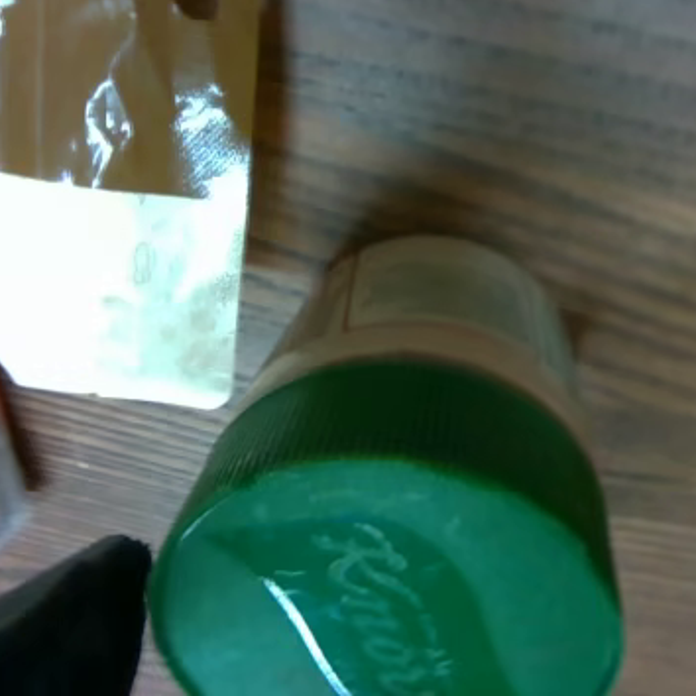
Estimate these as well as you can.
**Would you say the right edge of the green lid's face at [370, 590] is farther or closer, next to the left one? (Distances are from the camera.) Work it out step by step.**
Normal (right, down, forward): x=-0.17, y=0.39, z=-0.91
Result: Closer.

